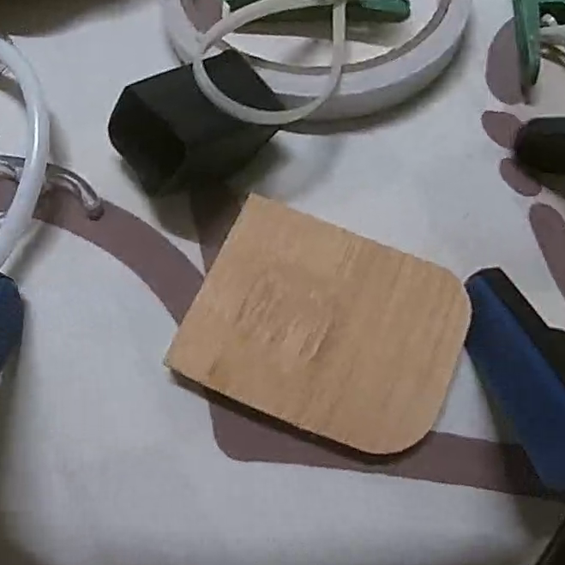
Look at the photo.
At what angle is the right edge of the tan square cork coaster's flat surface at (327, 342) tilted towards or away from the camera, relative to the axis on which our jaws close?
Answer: 6° towards
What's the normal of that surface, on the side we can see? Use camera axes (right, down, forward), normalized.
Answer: [0.00, -0.22, -0.97]
